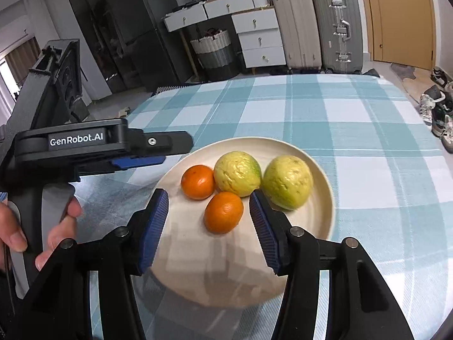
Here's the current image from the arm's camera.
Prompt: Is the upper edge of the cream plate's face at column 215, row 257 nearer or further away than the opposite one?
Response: Further away

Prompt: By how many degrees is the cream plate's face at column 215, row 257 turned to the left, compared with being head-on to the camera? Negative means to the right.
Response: 16

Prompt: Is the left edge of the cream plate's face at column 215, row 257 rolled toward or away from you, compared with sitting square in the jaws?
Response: Away from me

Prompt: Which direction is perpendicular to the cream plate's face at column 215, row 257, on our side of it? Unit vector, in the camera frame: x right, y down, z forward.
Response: x=-0.23, y=-0.67, z=-0.71

